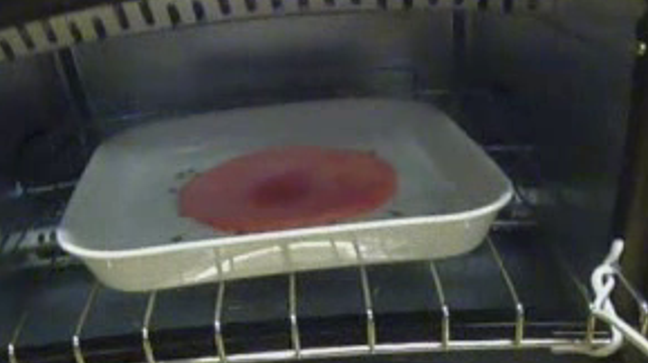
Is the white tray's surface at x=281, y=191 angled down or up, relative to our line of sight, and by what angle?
62 deg up

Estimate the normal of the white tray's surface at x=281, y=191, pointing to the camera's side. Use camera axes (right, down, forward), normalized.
x=-0.07, y=-0.89, z=-0.46

